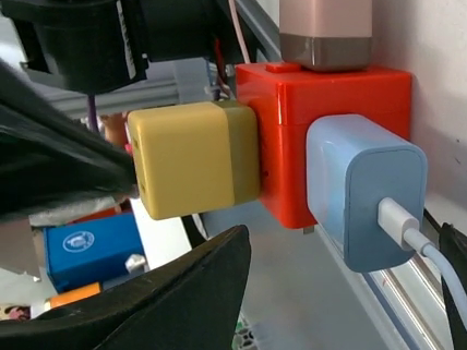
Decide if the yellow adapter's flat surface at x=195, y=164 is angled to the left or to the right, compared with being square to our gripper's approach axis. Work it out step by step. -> Normal (right, down, forward): [0.23, 0.23, -0.95]
Fingers: [0.19, -0.76, 0.62]
Result: to the right
